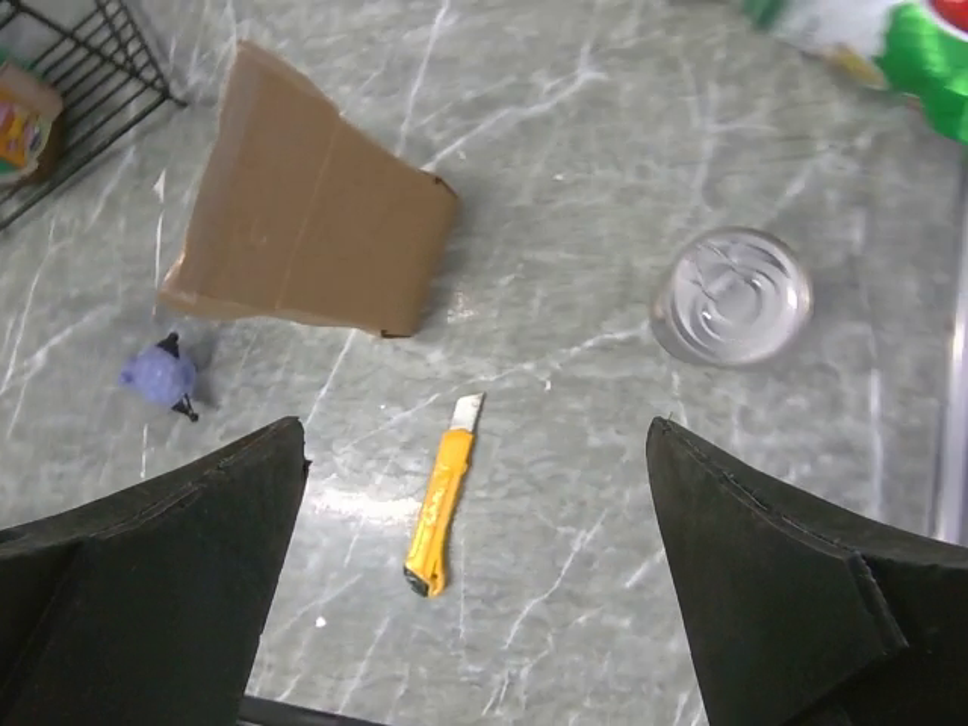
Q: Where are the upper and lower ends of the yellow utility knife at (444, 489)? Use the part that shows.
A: (470, 391) and (415, 594)
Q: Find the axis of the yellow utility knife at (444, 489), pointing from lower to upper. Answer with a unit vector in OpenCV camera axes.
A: (0.26, -0.97, 0.02)
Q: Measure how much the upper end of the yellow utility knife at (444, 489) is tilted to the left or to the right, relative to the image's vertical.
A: 15 degrees right
